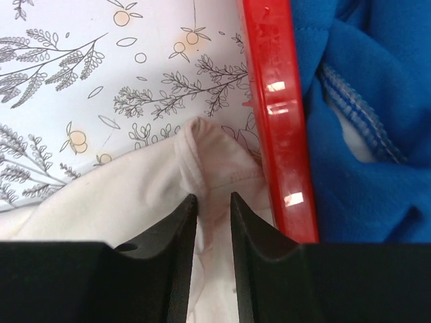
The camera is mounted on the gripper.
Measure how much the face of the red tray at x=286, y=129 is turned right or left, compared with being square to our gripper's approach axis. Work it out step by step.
Normal (right, down, forward): x=-0.05, y=0.24, z=-0.97
Fingers: x=0.01, y=-0.76, z=0.65
Result: left by 3°

